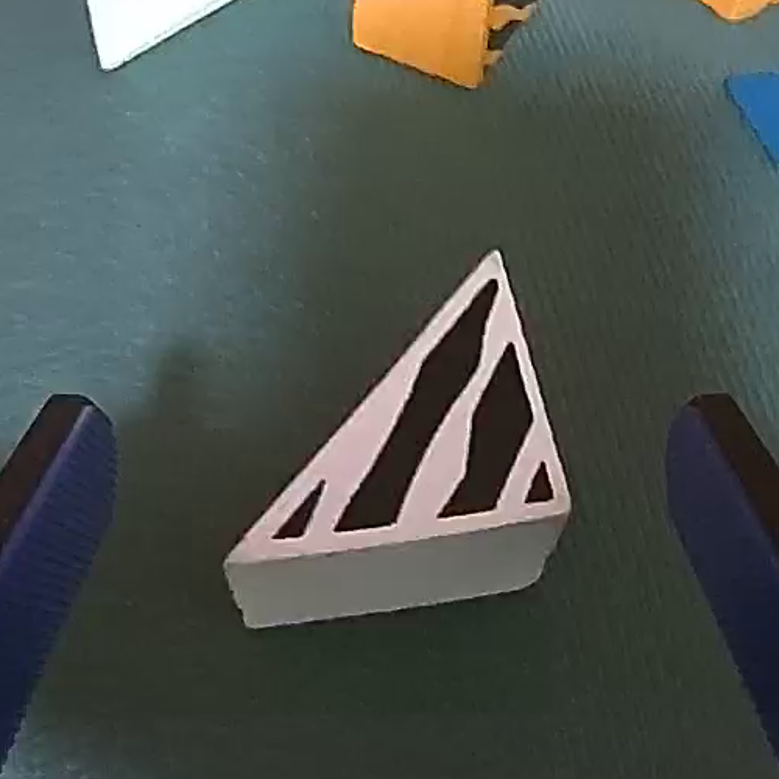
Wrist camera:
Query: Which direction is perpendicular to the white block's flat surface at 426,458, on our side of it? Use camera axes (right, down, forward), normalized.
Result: [-0.08, -0.56, -0.82]
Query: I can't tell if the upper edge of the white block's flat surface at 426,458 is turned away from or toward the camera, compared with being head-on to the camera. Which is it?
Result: Away.
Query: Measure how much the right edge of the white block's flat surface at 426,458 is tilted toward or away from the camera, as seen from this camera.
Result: 3 degrees toward.
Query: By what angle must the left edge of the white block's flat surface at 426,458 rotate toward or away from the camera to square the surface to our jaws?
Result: Turn it 5 degrees toward the camera.
